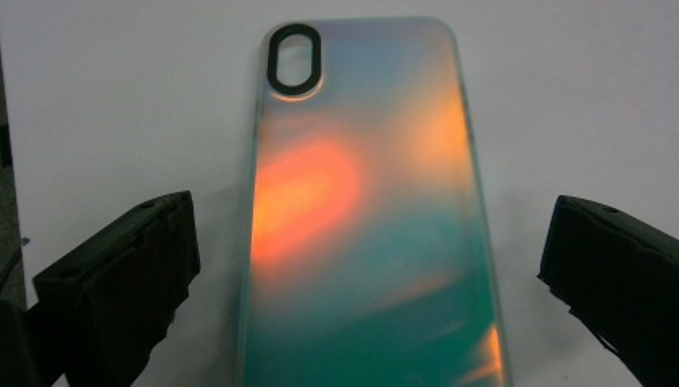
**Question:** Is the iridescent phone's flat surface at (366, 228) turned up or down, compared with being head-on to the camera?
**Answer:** Up

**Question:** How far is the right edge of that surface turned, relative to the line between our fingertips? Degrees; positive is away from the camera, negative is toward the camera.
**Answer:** -1

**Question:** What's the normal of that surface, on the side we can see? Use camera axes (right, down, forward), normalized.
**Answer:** x=0.00, y=-0.33, z=-0.94

